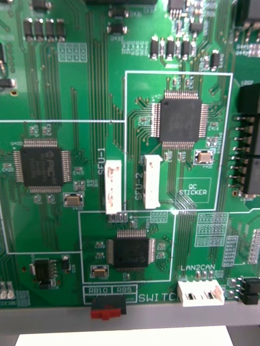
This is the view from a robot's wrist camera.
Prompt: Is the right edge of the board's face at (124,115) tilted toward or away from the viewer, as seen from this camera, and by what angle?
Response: 2° away

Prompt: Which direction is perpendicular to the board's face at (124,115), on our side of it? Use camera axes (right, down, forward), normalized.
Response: x=0.06, y=0.27, z=-0.96

